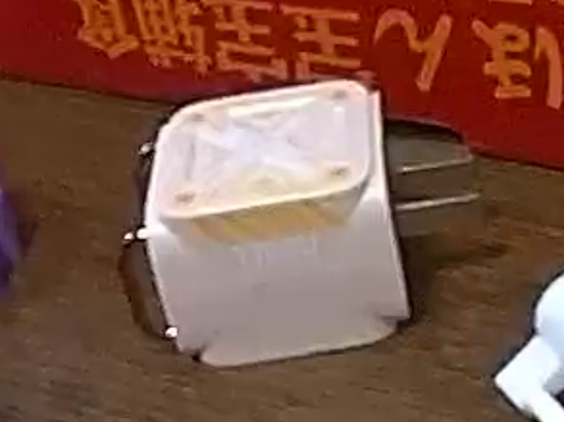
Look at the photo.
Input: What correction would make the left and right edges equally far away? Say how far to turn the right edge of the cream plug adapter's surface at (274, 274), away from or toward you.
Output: Turn it 2° away from me
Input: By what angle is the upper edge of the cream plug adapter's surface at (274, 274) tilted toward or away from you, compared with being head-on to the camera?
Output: 34° toward me
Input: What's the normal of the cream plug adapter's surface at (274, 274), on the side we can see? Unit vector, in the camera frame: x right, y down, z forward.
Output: x=-0.04, y=0.52, z=-0.85
